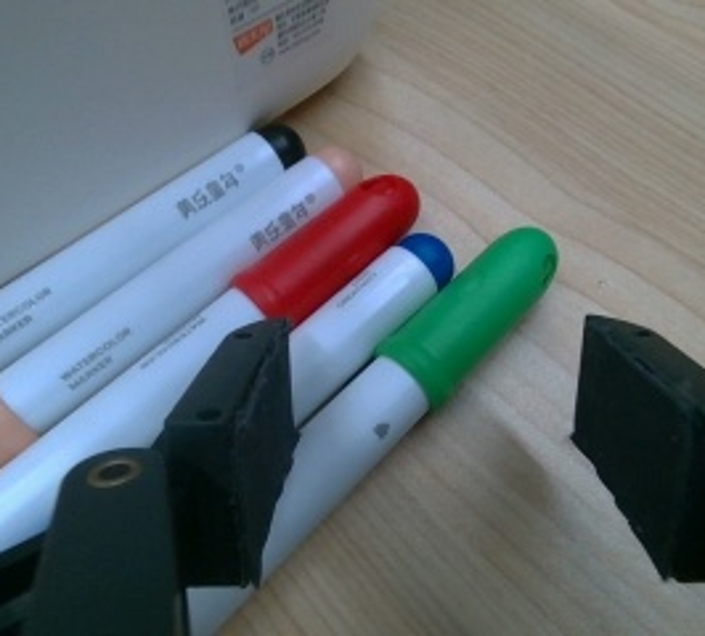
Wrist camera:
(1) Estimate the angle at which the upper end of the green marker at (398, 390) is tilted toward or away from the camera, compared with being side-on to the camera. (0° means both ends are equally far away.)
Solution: 17 degrees away from the camera
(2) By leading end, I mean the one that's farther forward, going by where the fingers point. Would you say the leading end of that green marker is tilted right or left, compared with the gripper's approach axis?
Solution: Right
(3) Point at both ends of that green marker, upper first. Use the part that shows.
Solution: (544, 234) and (243, 555)
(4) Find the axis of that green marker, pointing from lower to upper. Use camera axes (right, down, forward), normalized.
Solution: (0.69, -0.67, 0.29)
